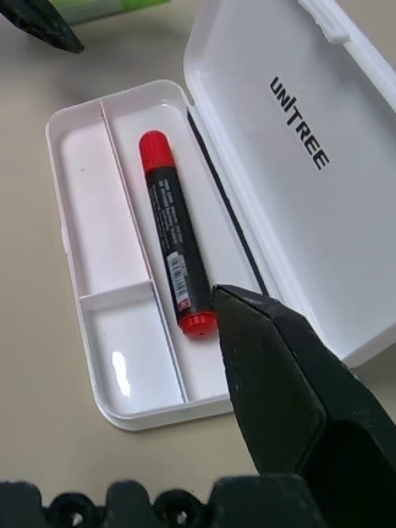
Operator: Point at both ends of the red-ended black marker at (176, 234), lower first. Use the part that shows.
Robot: (201, 336) and (151, 131)
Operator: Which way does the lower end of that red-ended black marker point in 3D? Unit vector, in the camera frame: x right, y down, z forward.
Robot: (0.21, 0.84, -0.49)
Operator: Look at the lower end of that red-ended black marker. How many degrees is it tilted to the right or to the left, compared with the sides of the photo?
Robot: right by 14 degrees
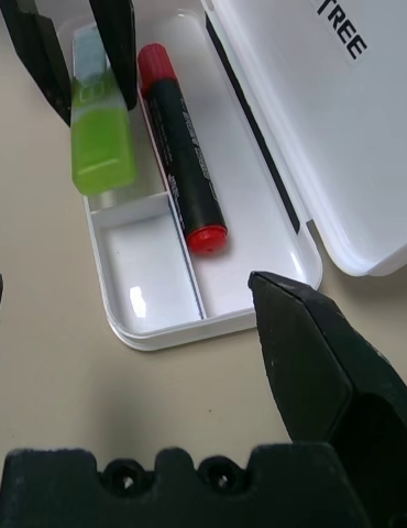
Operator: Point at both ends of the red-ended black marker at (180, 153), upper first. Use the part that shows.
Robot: (146, 46) and (212, 253)
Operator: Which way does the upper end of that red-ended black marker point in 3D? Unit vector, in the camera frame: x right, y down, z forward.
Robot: (-0.26, -0.88, 0.40)
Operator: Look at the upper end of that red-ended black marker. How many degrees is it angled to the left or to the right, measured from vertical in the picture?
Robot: left by 18 degrees
